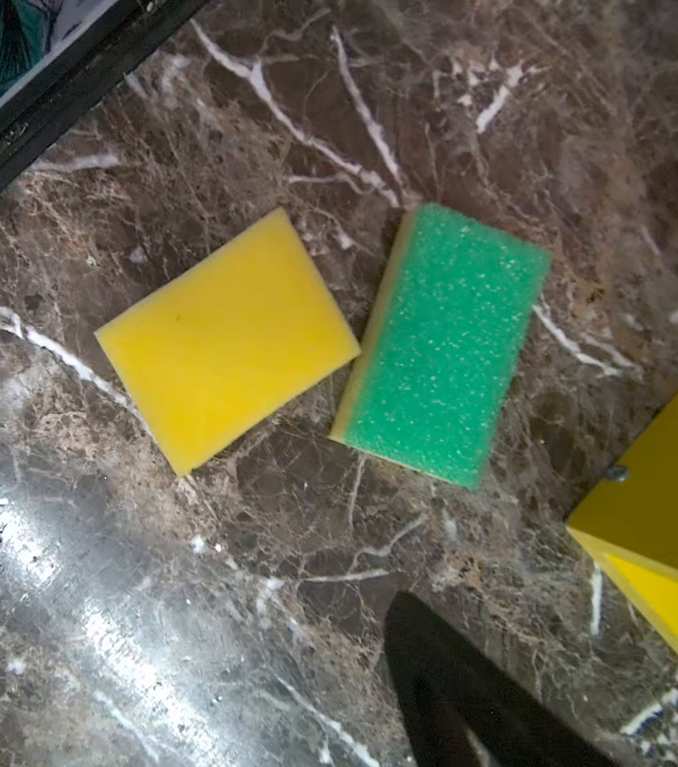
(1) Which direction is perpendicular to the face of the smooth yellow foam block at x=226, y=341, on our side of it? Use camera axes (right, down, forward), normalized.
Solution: x=0.43, y=0.05, z=-0.90
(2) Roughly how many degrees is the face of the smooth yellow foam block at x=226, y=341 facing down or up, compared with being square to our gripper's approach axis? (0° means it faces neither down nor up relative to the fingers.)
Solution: 25° up
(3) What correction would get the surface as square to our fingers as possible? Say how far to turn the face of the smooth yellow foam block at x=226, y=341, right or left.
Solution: Turn it 4° left
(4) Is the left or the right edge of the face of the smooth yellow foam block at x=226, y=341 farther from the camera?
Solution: Right
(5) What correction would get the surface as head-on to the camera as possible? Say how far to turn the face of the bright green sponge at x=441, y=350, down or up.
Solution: 0°
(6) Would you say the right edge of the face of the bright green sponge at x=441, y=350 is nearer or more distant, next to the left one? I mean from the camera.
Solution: More distant
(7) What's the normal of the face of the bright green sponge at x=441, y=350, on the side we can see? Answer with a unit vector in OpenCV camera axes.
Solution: x=0.42, y=0.06, z=-0.91
